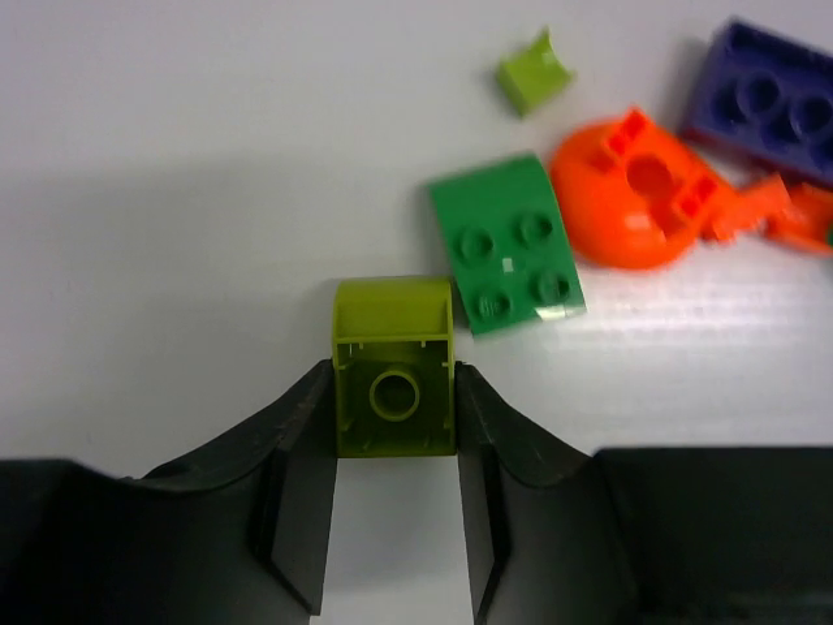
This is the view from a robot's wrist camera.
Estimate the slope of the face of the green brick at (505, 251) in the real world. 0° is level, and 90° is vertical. 5°
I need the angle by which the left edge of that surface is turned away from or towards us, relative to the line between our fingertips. 2° away from us
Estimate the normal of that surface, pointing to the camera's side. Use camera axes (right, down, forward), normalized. x=-0.04, y=-0.03, z=-1.00
